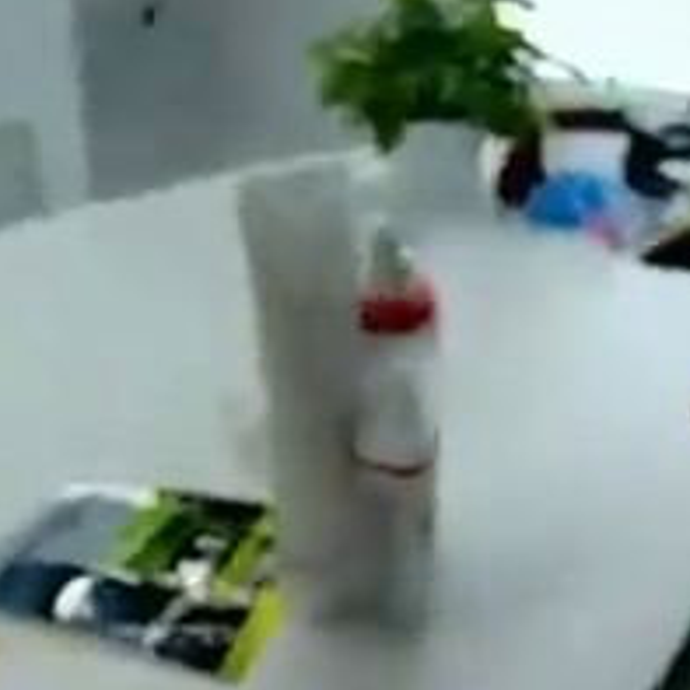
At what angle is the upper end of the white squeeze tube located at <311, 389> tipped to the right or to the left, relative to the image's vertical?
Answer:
3° to the left
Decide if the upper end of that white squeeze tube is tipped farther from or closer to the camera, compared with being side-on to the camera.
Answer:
closer to the camera
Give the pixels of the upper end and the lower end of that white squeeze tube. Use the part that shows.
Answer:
<298, 163> and <318, 615>
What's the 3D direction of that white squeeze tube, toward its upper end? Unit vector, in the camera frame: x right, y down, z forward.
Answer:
(-0.03, -0.95, -0.30)
